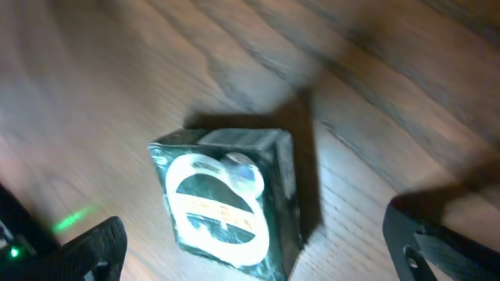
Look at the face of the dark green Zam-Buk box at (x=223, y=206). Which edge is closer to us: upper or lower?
upper
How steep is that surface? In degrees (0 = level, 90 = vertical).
3°
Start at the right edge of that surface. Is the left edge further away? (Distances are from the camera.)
yes
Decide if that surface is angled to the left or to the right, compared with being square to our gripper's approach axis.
left
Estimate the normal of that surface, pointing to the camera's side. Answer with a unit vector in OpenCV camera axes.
[-0.48, 0.34, -0.81]
